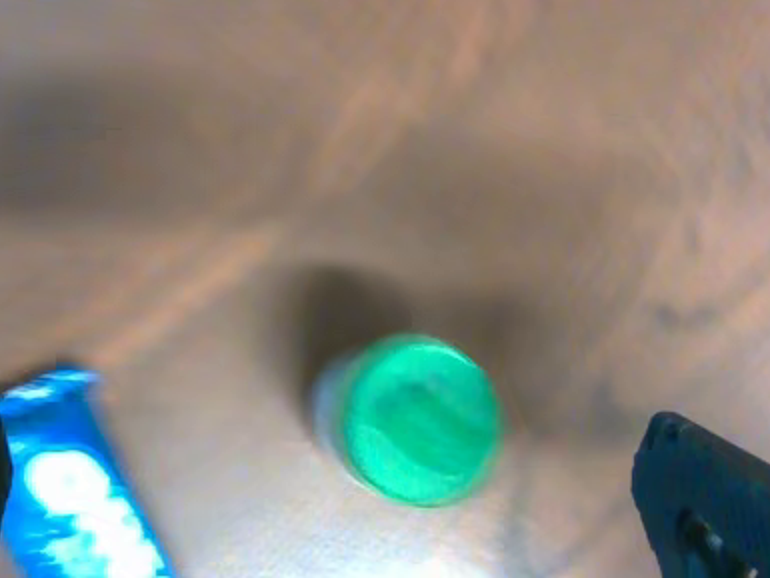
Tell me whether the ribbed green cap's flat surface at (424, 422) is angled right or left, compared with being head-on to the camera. right
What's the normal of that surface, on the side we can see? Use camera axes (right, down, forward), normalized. x=0.26, y=-0.16, z=-0.95
